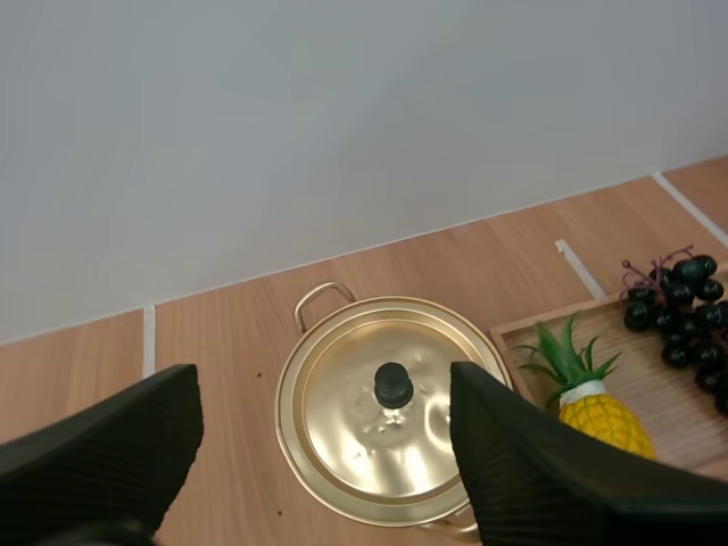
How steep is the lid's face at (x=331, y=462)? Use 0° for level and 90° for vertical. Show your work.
Normal (right, down, forward): [-0.11, -0.61, -0.78]
Up: [-0.10, -0.62, -0.78]
Result: 1°
